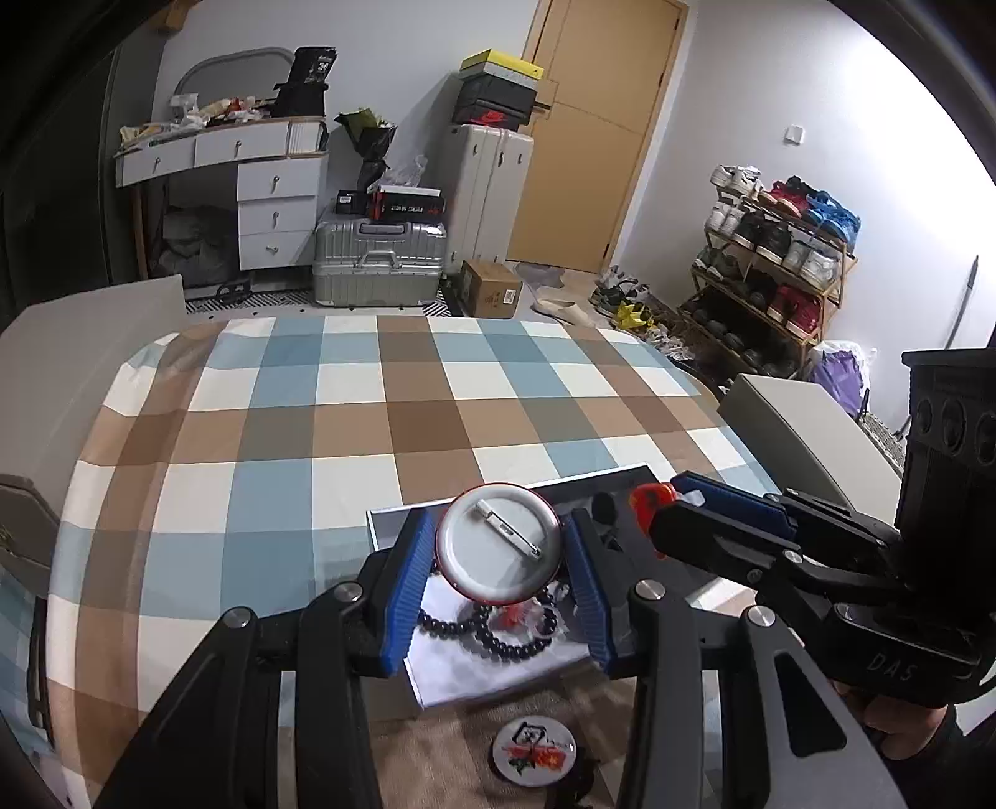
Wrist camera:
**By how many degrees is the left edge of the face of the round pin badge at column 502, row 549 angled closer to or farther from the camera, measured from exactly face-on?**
2 deg closer.

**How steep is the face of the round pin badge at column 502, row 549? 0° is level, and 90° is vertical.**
17 deg.

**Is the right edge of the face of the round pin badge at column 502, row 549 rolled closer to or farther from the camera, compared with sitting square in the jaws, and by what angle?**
1 deg farther.

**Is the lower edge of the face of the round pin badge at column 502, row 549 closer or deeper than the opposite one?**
Closer.

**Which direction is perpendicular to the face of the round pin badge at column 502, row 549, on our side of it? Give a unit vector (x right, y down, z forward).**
(0.02, -0.64, -0.77)

